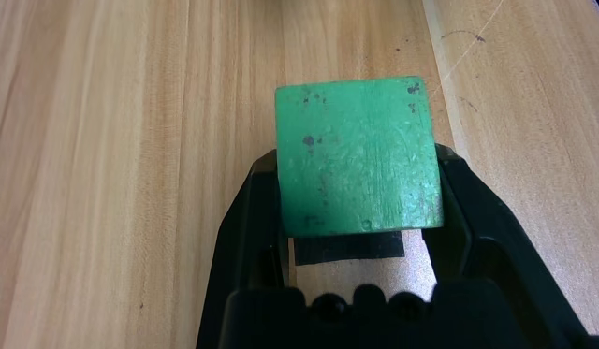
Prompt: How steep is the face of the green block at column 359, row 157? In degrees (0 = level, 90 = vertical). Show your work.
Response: Normal (right, down, forward): (-0.11, -0.19, -0.98)
Up: (-0.09, -0.24, -0.97)
Result: 3°

